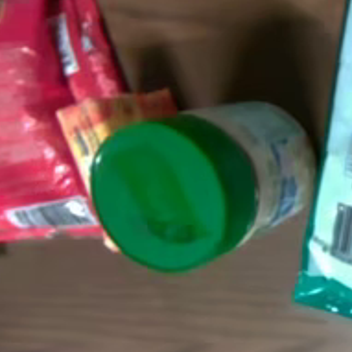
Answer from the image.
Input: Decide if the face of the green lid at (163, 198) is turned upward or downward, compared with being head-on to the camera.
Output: down
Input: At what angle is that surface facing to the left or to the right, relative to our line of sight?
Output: 40 degrees left
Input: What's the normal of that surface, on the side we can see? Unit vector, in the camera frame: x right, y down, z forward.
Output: x=-0.61, y=0.22, z=-0.76
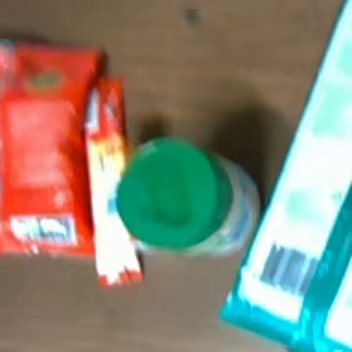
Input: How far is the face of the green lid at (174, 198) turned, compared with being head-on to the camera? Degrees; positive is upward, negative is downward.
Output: 7
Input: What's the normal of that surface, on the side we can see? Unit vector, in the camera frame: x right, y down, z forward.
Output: x=-0.43, y=-0.15, z=-0.89
